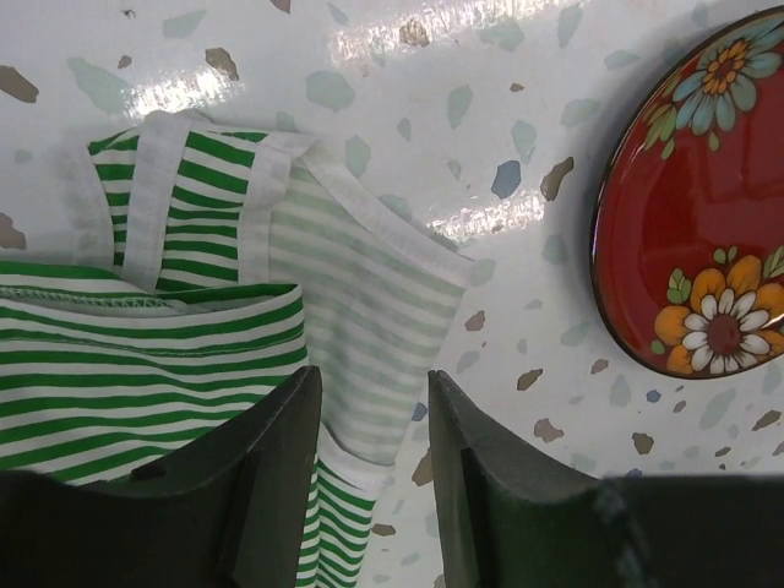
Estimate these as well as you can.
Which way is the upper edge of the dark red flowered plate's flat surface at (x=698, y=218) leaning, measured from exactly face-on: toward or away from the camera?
toward
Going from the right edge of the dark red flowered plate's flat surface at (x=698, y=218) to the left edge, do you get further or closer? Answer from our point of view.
closer
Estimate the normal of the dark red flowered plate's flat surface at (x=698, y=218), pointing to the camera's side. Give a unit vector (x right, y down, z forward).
(0.18, 0.35, -0.92)
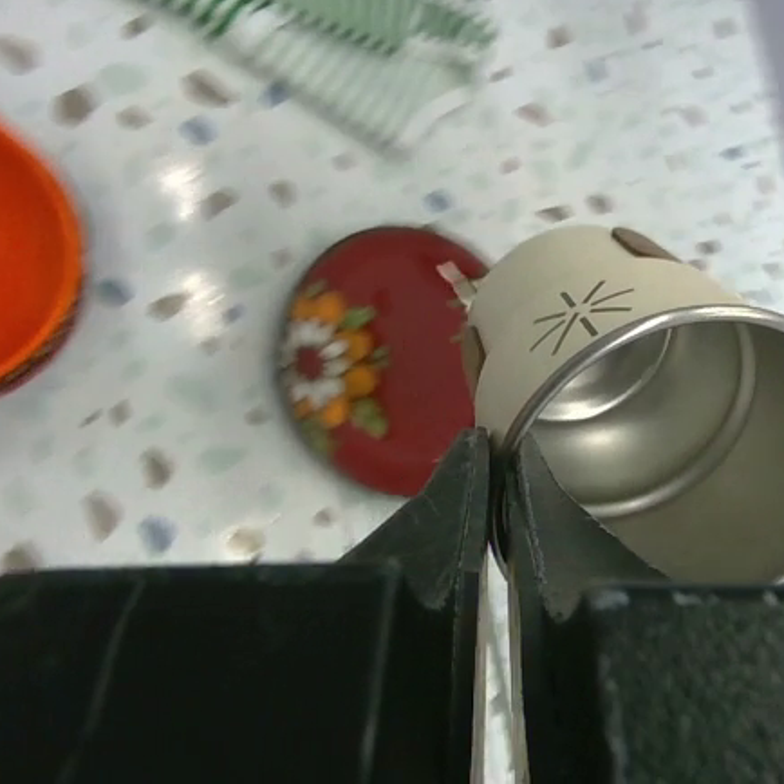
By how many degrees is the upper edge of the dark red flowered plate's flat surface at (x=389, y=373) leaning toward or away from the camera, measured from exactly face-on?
away by 10°
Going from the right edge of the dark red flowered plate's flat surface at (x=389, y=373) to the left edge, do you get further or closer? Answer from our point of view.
closer
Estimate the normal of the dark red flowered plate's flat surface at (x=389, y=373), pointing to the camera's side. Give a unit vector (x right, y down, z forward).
(0.40, -0.13, -0.91)
